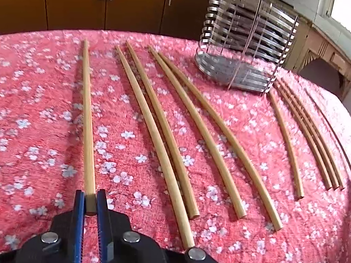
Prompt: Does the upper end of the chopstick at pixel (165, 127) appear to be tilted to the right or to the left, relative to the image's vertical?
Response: Left

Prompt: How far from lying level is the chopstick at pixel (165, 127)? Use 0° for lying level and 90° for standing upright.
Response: 0°

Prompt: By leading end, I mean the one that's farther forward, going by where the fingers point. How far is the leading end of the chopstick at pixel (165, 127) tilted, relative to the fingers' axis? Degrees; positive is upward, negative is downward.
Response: 36

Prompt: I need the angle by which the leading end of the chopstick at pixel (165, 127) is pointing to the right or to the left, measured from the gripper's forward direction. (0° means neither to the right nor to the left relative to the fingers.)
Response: Left by 4°

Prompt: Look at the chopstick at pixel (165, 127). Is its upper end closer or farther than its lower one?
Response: Farther

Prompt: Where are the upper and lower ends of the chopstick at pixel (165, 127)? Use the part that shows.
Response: (126, 41) and (194, 217)

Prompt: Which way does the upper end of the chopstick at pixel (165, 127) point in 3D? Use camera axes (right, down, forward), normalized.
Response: [-0.31, -0.74, 0.60]

